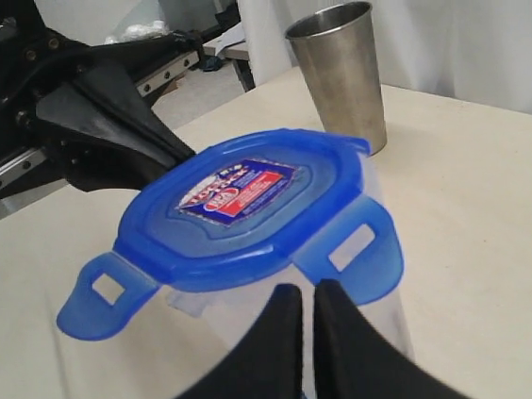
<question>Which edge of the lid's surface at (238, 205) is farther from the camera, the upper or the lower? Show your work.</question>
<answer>Normal (right, down, forward): (-0.28, -0.82, -0.50)
Result: The upper edge.</answer>
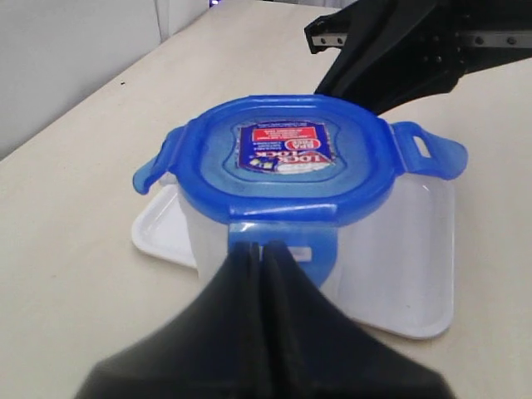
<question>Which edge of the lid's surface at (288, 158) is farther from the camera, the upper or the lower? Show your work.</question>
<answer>Normal (right, down, forward): (-0.03, -0.77, -0.64)
Result: The upper edge.</answer>
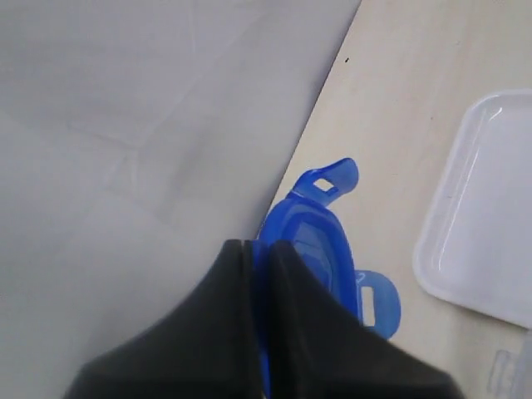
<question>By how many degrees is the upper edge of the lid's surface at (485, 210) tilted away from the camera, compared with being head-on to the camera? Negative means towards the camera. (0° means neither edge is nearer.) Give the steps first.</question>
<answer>Normal (right, down, forward): (-0.63, -0.45, -0.64)
Result: 26</answer>
